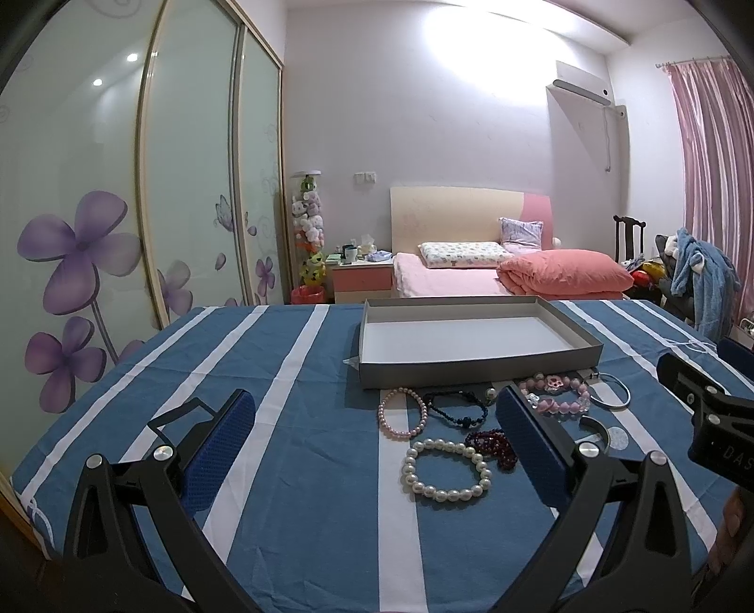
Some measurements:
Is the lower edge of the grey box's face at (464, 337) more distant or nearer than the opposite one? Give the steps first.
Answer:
Normal (right, down, forward): (-0.03, -0.93, -0.37)
Result: Nearer
